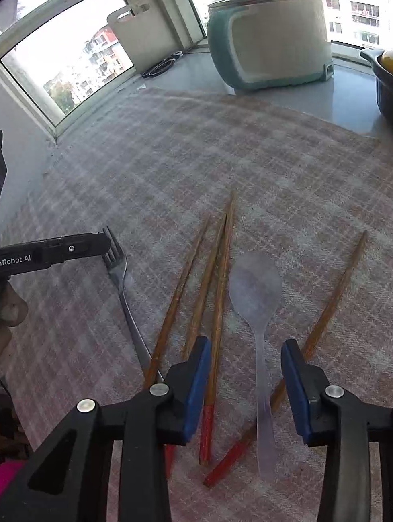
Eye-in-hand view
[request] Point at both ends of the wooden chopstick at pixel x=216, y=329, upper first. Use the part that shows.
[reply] x=233, y=192 and x=204, y=465
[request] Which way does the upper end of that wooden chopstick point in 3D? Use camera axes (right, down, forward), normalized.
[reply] (0.15, -0.92, 0.37)
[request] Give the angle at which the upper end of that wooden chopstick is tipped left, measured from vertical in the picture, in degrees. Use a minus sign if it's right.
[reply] -6
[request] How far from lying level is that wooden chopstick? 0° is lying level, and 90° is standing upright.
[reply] 0°
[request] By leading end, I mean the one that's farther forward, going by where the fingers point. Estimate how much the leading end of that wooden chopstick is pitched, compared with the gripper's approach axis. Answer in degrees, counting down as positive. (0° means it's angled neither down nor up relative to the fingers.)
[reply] -56
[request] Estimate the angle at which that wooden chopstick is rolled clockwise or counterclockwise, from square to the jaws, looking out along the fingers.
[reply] 6° clockwise
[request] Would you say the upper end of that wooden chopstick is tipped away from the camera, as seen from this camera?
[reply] yes
